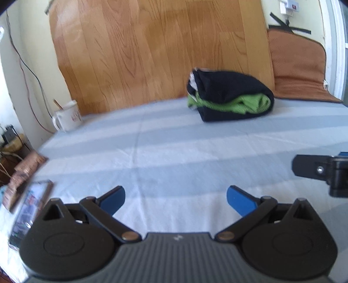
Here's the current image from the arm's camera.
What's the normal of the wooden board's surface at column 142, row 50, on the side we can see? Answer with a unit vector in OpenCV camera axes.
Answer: [0.00, 0.57, -0.82]
